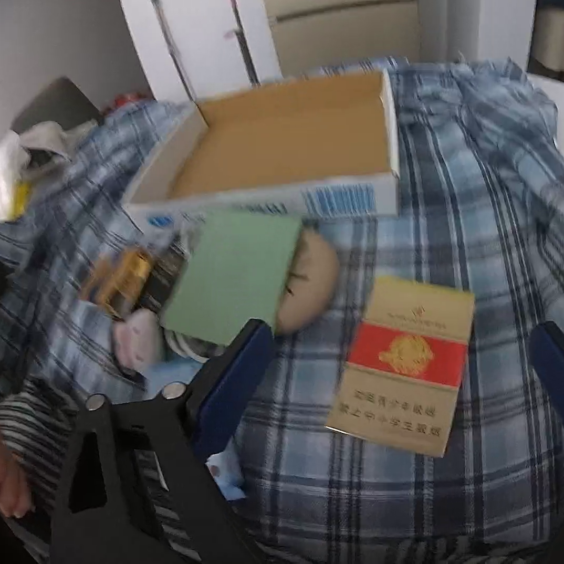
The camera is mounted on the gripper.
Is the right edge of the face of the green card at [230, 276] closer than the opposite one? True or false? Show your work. Normal (right, down, forward): (-0.17, -0.47, -0.86)
Result: True.
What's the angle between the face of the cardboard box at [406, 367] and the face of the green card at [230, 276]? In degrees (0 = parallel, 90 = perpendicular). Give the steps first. Normal (right, down, forward): (-0.31, -0.53, -0.79)
Other normal: (-0.17, -0.47, -0.86)
Result: 10 degrees.
